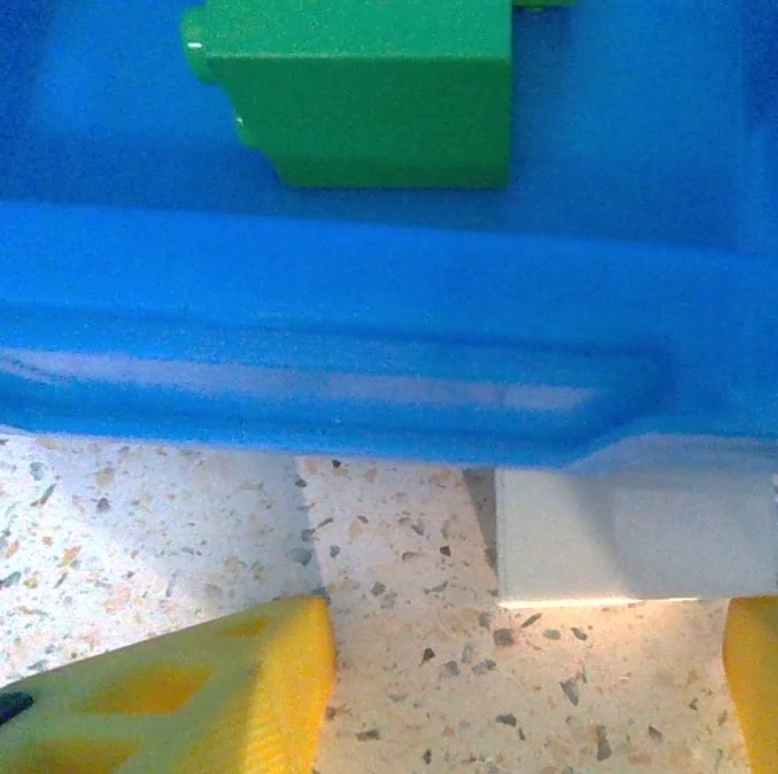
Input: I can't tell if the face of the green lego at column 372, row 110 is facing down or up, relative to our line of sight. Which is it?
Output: Down.
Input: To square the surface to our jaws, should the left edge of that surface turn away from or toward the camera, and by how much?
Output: Turn it 1 degree toward the camera.
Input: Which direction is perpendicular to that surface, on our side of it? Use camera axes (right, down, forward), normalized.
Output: (-0.06, 0.97, -0.24)
